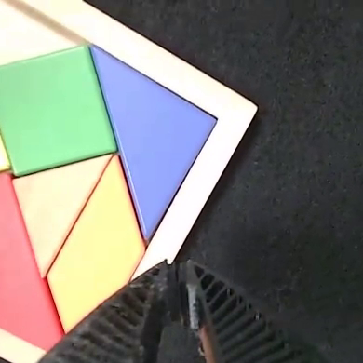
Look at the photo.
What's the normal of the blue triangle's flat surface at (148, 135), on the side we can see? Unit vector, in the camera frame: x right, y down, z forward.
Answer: (-0.03, 0.01, -1.00)
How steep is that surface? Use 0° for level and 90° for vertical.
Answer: 1°
